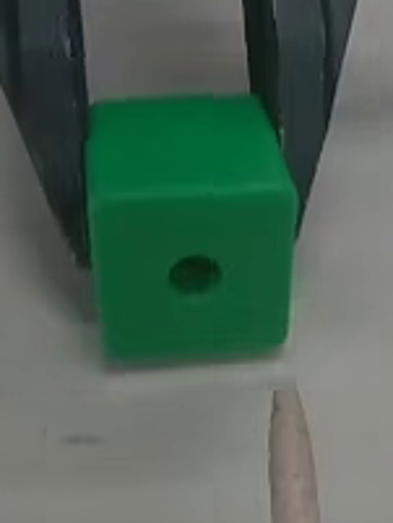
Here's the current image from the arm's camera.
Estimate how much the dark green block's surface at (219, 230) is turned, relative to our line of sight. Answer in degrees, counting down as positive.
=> 33
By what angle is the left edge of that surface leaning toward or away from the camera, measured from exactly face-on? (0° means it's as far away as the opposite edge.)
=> toward the camera by 10°
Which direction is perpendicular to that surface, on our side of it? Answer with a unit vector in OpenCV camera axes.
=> [0.13, 0.57, -0.81]
